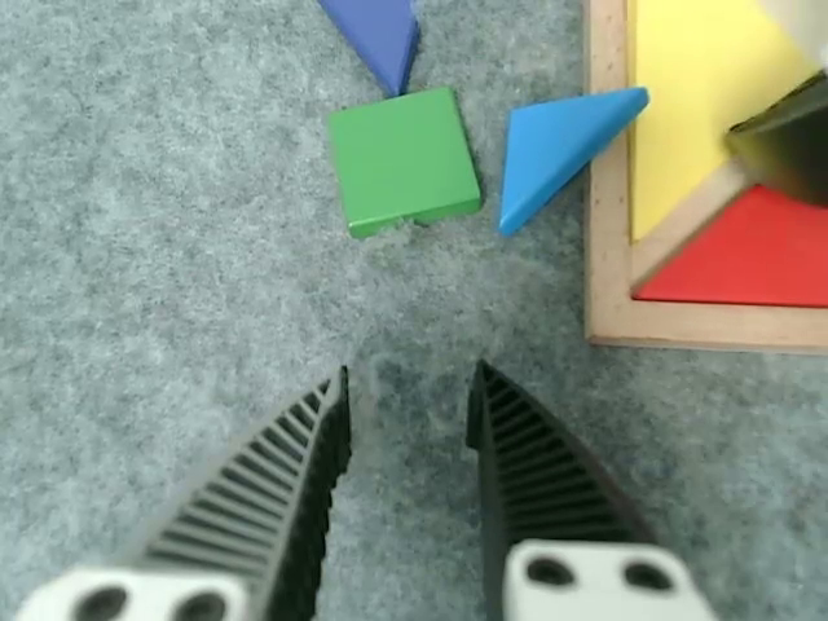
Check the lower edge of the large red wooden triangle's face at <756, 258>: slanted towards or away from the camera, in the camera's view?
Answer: Towards.
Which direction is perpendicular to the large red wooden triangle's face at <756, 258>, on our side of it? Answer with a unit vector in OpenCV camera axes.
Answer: x=-0.08, y=-0.22, z=-0.97
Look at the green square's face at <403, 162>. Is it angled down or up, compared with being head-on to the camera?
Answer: Up.
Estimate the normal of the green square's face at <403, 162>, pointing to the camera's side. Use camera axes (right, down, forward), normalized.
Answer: x=-0.10, y=-0.23, z=-0.97
